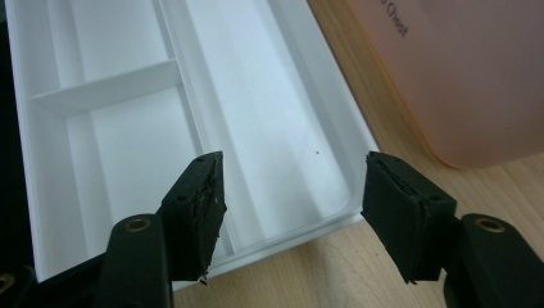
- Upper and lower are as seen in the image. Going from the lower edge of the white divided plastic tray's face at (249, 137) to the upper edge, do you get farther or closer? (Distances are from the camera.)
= Farther.
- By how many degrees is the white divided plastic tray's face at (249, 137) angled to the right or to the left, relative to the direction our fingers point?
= 0 deg.
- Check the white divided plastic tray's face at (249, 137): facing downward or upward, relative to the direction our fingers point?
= Upward.
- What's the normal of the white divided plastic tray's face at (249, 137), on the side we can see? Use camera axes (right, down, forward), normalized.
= [0.01, -0.27, -0.96]
